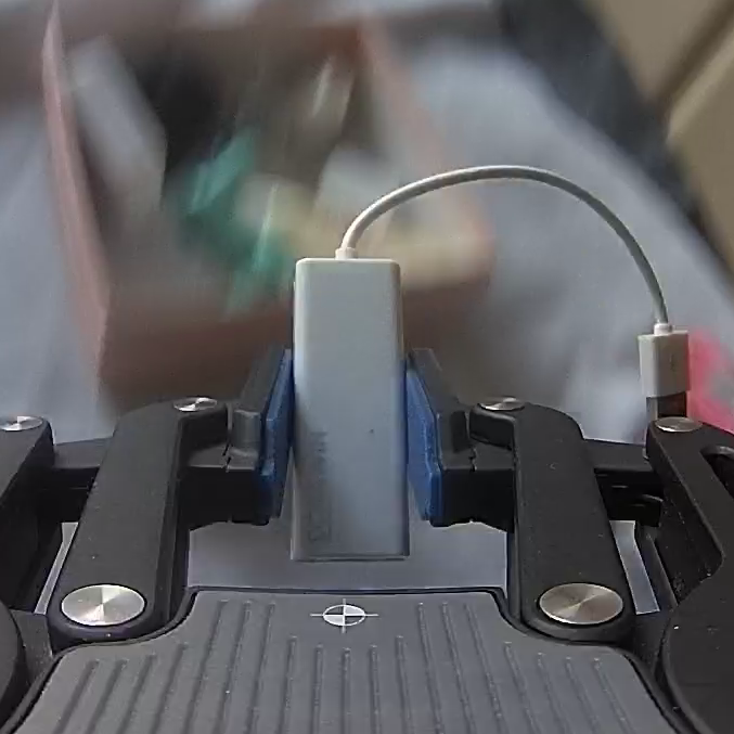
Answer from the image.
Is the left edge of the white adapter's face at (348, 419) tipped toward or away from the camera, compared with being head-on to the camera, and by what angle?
3° toward
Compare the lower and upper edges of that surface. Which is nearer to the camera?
lower
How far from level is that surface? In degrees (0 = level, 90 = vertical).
18°
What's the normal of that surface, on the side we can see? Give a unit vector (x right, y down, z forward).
x=0.07, y=-0.31, z=-0.95
